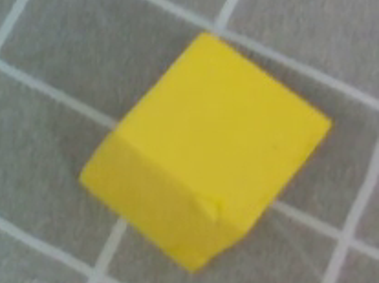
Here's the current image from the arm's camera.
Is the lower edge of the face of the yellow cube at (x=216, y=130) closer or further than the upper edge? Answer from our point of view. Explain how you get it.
Normal (right, down, forward): x=0.30, y=-0.36, z=-0.88
Result: closer
